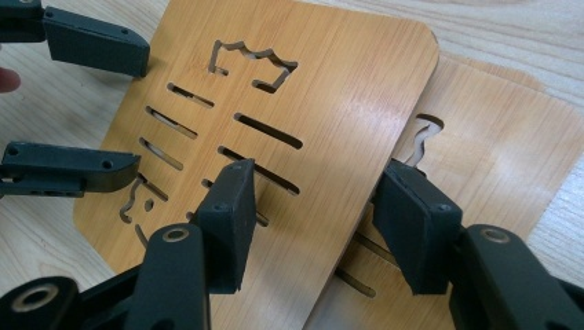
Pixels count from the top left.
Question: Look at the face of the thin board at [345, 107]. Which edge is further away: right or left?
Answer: Left.

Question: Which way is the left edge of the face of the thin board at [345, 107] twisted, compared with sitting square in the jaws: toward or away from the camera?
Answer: Away.

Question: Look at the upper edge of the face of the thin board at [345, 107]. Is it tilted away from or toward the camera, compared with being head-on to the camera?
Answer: Away.

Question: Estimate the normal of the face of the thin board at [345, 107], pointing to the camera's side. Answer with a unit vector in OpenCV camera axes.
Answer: [-0.42, -0.16, -0.89]

